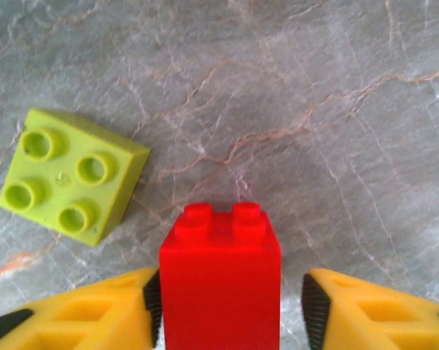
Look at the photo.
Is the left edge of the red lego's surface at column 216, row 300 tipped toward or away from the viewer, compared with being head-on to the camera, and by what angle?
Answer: away by 3 degrees
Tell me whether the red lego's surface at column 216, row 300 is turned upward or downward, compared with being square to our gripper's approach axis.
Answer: up
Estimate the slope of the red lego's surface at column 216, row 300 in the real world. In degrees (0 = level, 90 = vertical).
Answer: 1 degree
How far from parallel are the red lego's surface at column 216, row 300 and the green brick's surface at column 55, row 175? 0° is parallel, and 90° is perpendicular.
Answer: 2 degrees
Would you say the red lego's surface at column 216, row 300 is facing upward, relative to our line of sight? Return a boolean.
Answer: false
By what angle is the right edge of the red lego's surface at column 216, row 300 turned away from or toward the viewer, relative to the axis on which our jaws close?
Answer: away by 1 degree
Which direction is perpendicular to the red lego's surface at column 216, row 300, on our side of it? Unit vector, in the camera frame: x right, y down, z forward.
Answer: x=-0.04, y=0.15, z=-0.99
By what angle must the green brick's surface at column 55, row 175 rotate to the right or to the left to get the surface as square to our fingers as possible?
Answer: 0 degrees
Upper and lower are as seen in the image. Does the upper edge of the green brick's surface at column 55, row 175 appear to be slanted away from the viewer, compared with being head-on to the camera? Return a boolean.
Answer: false
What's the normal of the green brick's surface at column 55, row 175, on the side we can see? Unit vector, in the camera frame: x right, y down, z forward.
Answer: x=-0.06, y=0.17, z=-0.98
